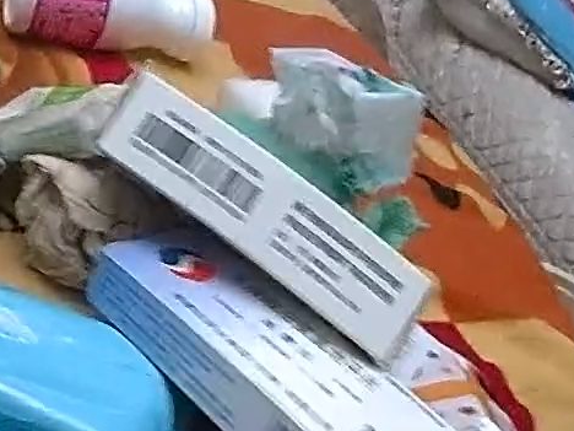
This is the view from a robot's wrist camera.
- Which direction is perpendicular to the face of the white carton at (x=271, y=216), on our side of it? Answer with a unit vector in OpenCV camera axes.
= (0.13, -0.11, -0.99)
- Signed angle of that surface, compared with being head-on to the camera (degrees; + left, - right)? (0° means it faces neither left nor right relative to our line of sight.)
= -6
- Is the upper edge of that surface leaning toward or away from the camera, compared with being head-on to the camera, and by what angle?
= Away by 6 degrees.
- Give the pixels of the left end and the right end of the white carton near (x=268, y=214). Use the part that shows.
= (x=117, y=103) and (x=409, y=334)
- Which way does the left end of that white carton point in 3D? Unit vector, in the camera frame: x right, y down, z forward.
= (-0.80, -0.60, -0.04)
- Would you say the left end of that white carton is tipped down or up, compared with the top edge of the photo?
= Up.
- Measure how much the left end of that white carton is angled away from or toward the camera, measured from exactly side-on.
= Toward by 1 degree.
